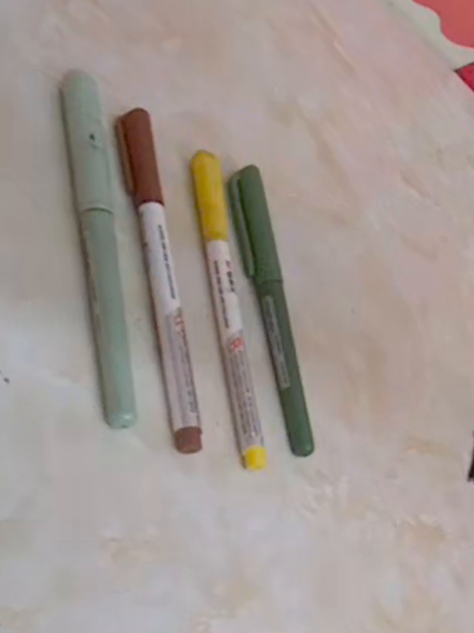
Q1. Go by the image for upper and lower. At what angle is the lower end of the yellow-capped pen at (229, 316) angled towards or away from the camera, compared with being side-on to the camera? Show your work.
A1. Ends: lower (255, 470); upper (202, 151)
Axis, upper to lower (right, down, forward): x=0.14, y=0.90, z=-0.42
Result: Towards the camera by 26 degrees

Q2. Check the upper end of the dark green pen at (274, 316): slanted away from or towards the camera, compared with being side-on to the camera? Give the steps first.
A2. Ends: upper (241, 166); lower (305, 456)
Axis, lower to upper (right, down, forward): x=-0.19, y=-0.91, z=0.36
Result: Away from the camera

